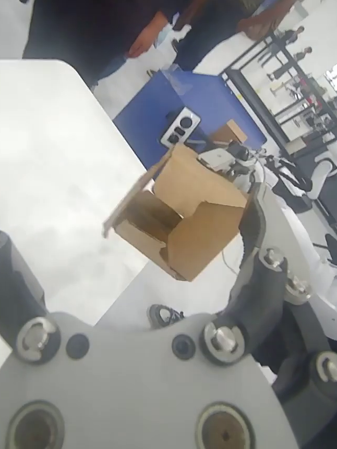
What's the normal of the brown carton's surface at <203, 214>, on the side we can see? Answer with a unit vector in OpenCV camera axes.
[-0.14, 0.43, -0.89]
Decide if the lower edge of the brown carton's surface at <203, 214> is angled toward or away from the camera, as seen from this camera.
Away from the camera
